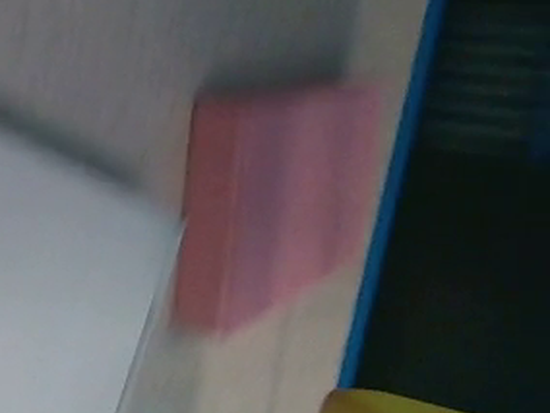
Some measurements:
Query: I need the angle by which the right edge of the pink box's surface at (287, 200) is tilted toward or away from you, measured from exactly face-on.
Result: 68 degrees away from me
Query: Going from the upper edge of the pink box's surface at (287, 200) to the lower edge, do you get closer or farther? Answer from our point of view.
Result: farther
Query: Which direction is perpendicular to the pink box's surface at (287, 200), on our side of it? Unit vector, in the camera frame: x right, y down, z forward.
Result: [0.90, 0.21, -0.38]
